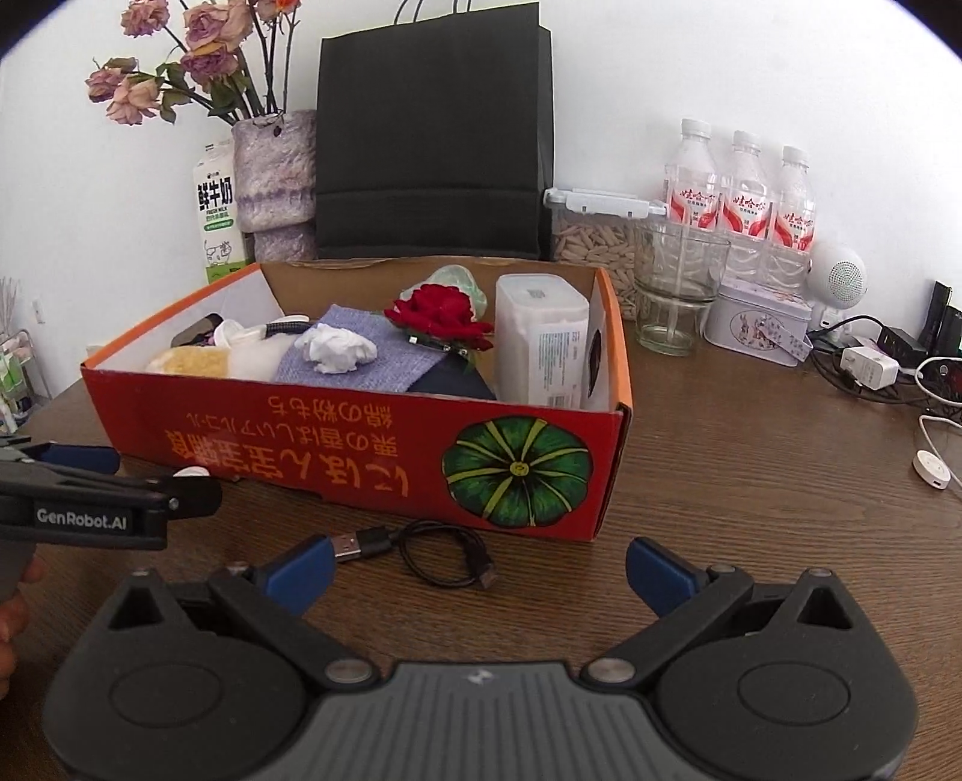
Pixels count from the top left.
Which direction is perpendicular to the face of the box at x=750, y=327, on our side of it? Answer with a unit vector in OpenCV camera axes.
(-0.41, 0.42, -0.81)
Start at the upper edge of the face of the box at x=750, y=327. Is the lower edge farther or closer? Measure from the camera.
Farther.
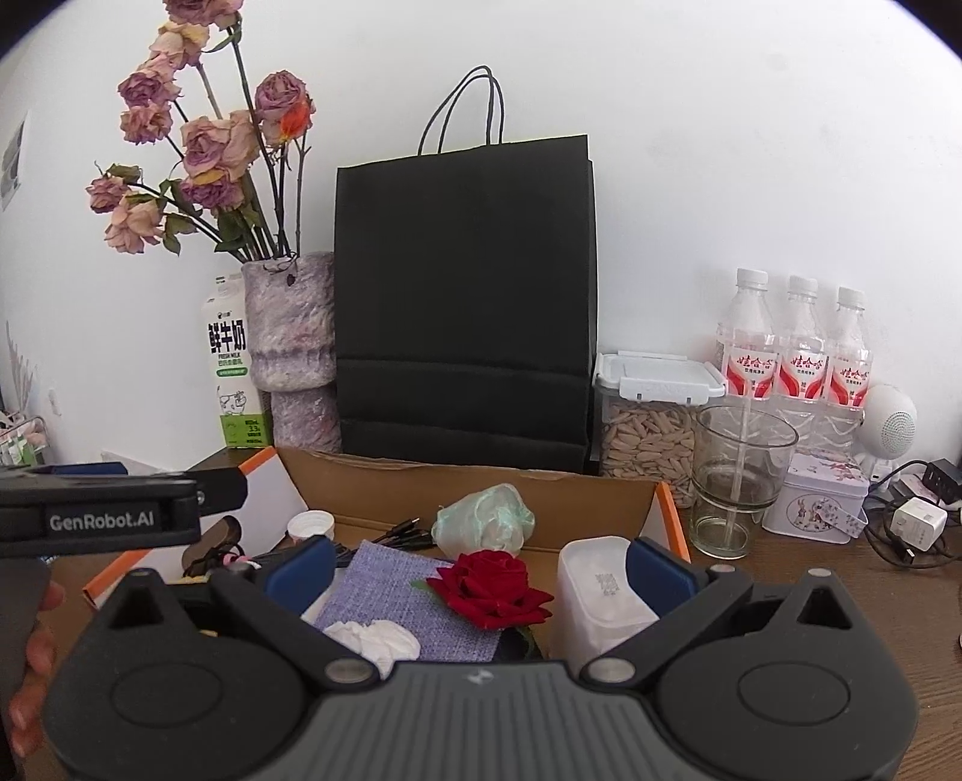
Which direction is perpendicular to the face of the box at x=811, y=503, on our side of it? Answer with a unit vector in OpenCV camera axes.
(-0.45, 0.24, -0.86)
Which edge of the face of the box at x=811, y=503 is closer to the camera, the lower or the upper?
The upper edge.
